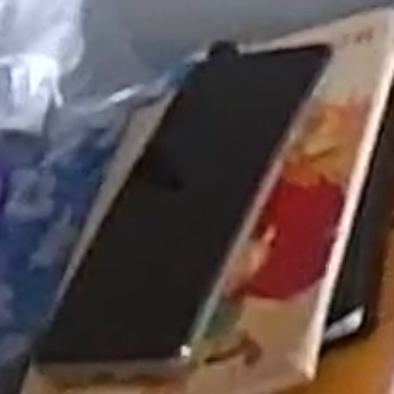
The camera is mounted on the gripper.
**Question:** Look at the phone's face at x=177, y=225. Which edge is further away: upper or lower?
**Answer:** Upper

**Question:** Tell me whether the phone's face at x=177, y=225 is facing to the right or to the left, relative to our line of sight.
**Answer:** Left

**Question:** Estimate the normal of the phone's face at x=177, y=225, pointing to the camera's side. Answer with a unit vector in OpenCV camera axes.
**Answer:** x=-0.42, y=-0.71, z=-0.57

